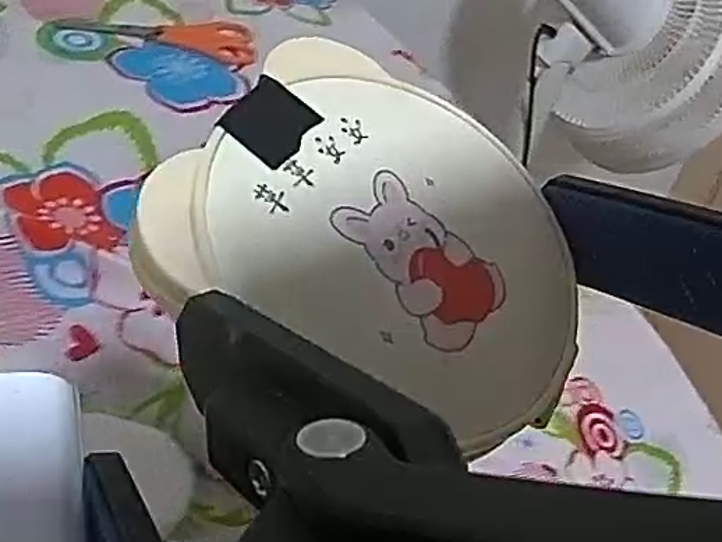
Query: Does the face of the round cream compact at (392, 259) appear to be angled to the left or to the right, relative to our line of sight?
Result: to the right
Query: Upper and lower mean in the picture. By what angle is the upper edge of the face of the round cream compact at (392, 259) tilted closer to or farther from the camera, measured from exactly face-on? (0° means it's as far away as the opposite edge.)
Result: farther from the camera by 31 deg
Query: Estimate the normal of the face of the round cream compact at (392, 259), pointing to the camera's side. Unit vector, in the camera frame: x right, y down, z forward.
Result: x=0.36, y=-0.46, z=-0.81
